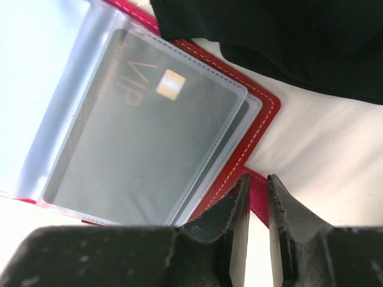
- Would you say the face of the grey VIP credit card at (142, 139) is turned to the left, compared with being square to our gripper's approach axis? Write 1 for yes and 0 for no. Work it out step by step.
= Normal (right, down, forward): [0.03, 0.38, -0.93]
Fingers: [0.16, -0.76, 0.63]
Result: 0
